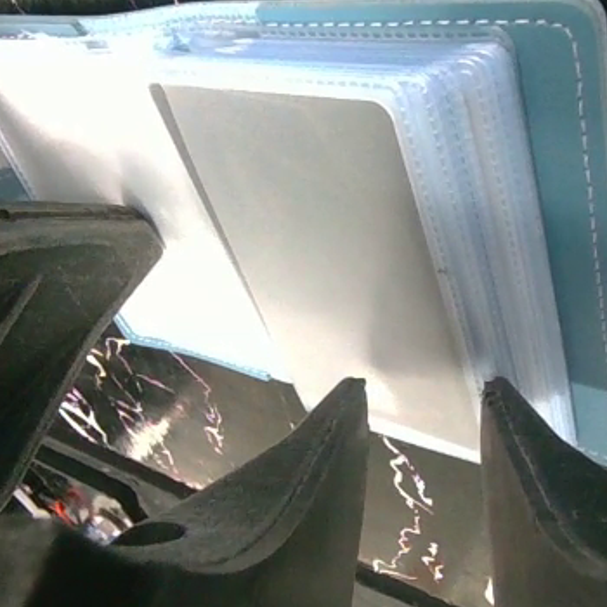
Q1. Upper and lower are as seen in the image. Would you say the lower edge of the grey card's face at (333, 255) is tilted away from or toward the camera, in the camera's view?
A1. Away from the camera.

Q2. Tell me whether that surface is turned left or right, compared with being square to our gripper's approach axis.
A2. Left.

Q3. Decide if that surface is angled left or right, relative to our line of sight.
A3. Left.

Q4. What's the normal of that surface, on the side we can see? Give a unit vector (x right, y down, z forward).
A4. x=-0.60, y=0.64, z=-0.48

